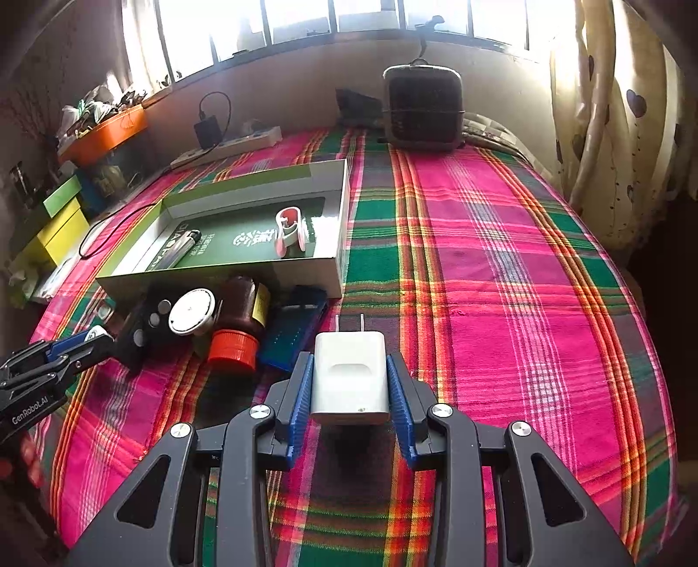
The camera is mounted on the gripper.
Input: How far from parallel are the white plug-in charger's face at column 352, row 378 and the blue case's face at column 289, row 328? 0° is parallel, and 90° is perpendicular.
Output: 6 deg
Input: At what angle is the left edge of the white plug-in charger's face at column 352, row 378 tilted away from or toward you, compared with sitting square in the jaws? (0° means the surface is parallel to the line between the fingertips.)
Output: Away by 2 deg
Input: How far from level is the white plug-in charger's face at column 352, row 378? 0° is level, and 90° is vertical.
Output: 6 deg
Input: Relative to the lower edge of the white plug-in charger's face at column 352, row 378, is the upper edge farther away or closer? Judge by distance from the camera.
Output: Farther away
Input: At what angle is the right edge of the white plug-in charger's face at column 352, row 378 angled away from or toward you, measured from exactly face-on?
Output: 0 deg
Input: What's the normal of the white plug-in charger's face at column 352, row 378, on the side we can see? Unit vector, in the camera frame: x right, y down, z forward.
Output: [-0.02, -0.63, -0.77]
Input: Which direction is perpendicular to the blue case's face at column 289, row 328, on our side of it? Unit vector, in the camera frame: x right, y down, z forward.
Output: [-0.13, -0.61, -0.78]
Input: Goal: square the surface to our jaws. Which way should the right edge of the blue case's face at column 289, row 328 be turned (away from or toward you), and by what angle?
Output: Turn it away from me by 8 deg
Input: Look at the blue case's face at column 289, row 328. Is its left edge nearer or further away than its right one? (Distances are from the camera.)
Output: Further away
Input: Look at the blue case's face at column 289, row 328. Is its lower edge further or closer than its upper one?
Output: Closer
